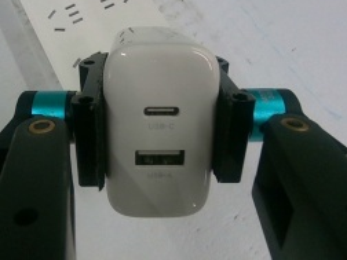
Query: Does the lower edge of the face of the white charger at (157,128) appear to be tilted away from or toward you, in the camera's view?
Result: away
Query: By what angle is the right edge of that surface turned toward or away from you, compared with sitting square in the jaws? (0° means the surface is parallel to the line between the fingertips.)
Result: toward by 1°
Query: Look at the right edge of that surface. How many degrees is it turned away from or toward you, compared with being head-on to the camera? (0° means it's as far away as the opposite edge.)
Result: away by 5°
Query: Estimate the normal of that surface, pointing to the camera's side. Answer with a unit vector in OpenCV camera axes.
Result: [0.13, 0.38, -0.92]
